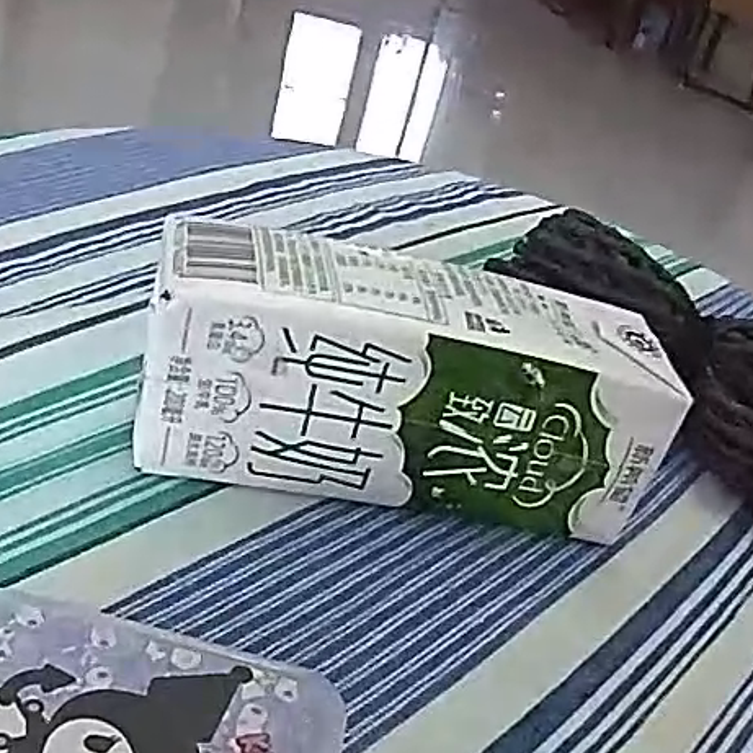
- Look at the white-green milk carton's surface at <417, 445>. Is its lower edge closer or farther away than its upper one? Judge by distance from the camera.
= Farther away.
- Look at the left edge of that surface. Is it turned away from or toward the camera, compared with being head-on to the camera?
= Toward.
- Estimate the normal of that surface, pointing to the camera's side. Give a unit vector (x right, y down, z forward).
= (0.15, 0.48, -0.87)
